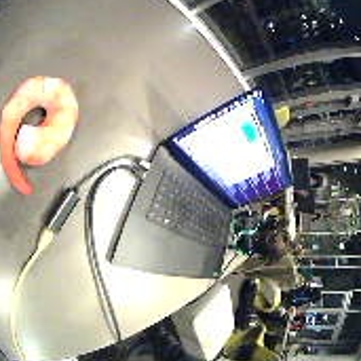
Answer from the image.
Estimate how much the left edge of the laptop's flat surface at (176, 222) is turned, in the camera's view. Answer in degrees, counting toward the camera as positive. 43
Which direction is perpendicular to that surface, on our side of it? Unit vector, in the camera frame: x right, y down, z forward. (0.71, -0.09, -0.70)
